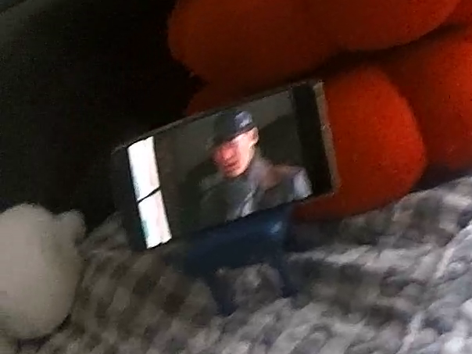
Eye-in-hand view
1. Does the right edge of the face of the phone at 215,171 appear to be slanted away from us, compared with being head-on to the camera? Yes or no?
no
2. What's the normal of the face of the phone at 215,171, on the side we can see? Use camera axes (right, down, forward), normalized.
[-0.24, 0.01, -0.97]
